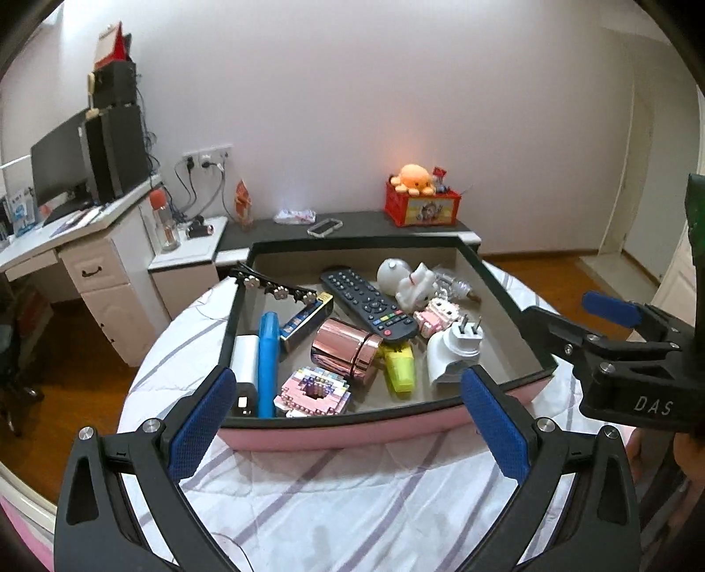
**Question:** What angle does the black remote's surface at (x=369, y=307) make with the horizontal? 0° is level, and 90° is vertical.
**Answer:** 4 degrees

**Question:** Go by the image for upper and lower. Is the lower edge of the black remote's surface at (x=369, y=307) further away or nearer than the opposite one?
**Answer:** nearer

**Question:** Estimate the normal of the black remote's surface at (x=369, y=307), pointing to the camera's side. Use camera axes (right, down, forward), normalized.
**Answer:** (-0.02, -0.82, -0.57)

